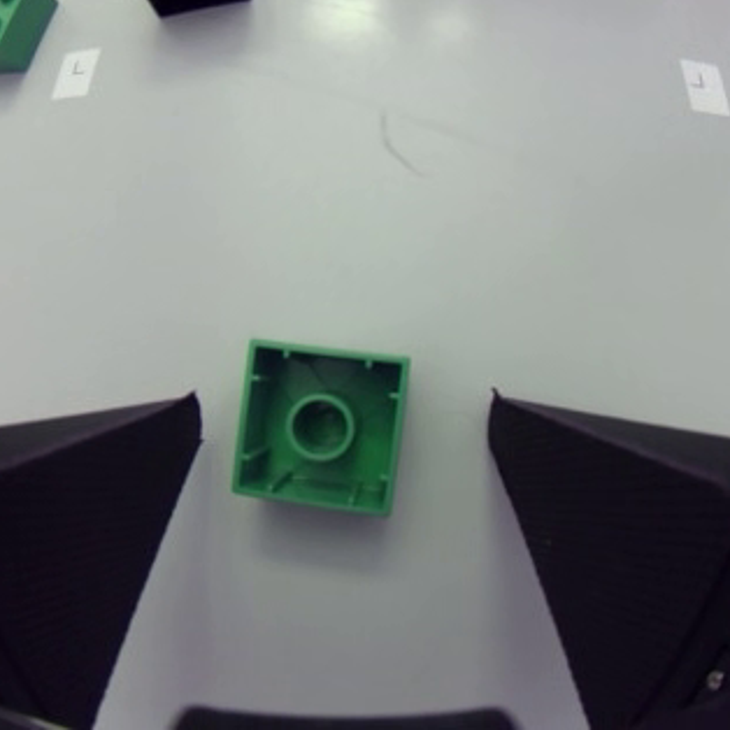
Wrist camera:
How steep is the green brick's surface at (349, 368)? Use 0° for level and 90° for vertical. 6°
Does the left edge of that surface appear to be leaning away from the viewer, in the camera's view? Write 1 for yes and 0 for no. 1
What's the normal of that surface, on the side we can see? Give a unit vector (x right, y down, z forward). (-0.16, -0.05, -0.99)
